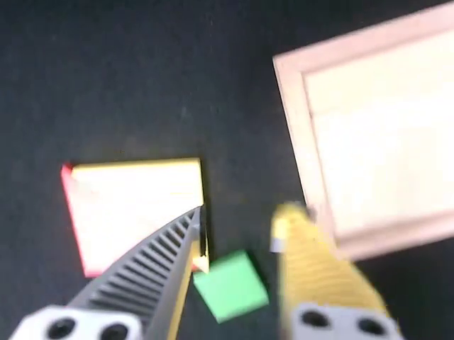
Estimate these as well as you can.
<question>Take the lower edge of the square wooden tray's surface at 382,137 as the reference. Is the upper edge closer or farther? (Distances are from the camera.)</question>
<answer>Closer</answer>
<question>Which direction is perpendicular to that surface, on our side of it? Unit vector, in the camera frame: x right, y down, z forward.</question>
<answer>(0.03, 0.35, -0.94)</answer>
